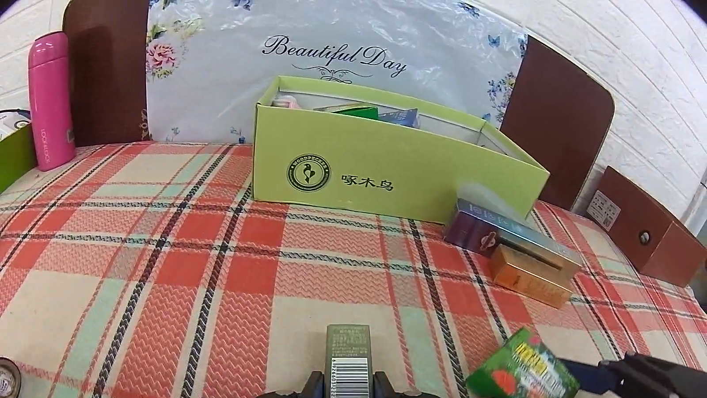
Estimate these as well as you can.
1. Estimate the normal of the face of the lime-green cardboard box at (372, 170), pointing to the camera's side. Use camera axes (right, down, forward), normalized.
(0.09, 0.53, -0.85)
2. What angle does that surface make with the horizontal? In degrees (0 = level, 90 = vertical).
88 degrees
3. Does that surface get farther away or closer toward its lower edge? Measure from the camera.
farther away
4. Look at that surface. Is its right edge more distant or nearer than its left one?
more distant
